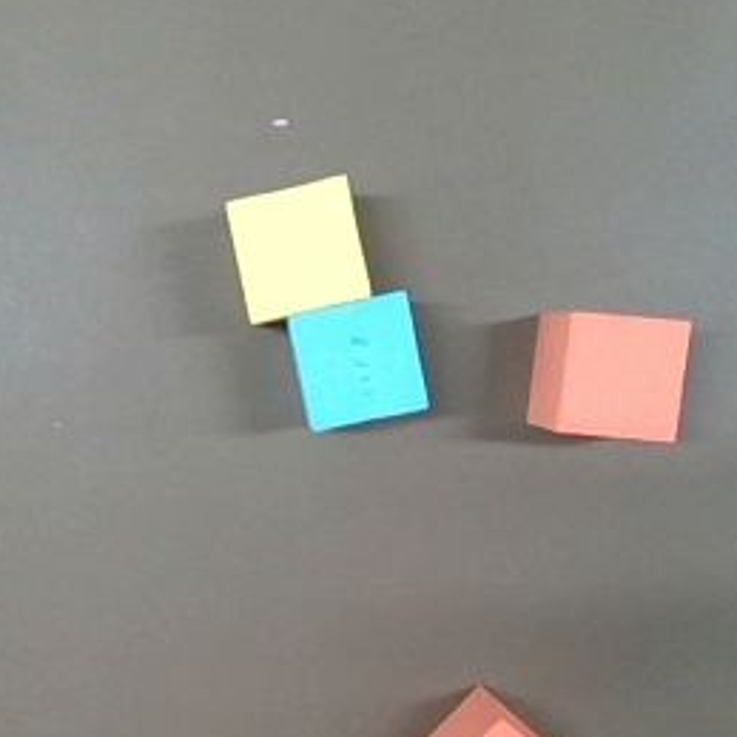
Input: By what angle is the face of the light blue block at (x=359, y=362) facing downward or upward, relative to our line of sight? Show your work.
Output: Normal (right, down, forward): (0.10, 0.01, -1.00)
Result: 0°.
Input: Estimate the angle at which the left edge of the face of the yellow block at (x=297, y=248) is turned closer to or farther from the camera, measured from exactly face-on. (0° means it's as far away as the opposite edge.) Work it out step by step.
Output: Normal (right, down, forward): (0.10, 0.02, -0.99)
Result: Closer by 2°.
